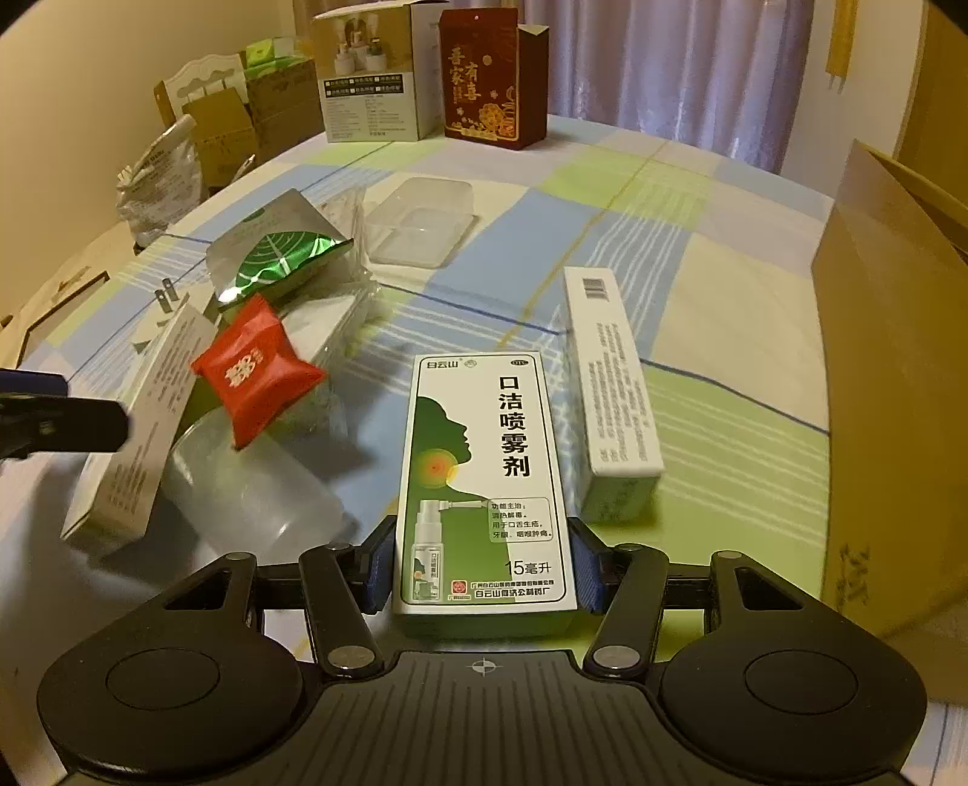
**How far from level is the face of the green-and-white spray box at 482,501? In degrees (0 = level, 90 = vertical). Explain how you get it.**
Normal (right, down, forward): [-0.02, -0.67, -0.74]
Up: [-0.02, -0.66, -0.76]
Result: 1 degree

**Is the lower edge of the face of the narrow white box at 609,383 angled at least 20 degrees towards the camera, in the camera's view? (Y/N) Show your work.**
Normal (right, down, forward): [-0.07, -0.67, -0.74]
Result: Y

